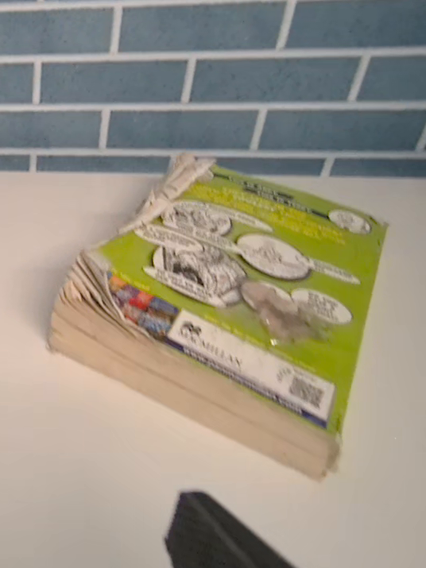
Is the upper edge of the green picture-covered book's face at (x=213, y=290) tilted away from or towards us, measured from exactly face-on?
Away.
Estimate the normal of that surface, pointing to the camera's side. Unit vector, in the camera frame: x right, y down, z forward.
(0.33, -0.75, -0.57)
